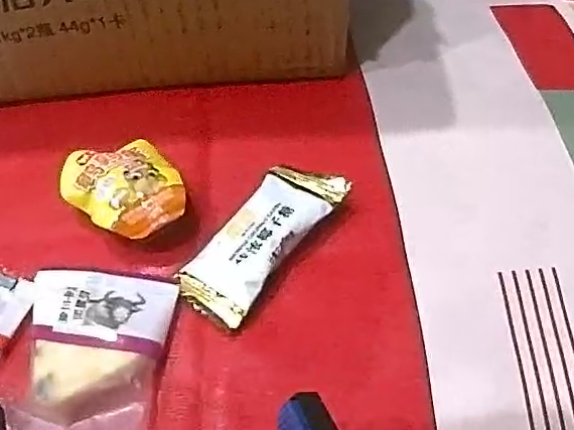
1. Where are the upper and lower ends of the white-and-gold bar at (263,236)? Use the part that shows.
(329,163) and (196,308)
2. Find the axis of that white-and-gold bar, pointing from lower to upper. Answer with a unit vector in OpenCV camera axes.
[0.62, -0.67, 0.41]
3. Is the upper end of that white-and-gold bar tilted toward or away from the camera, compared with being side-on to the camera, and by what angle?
Away by 22°.
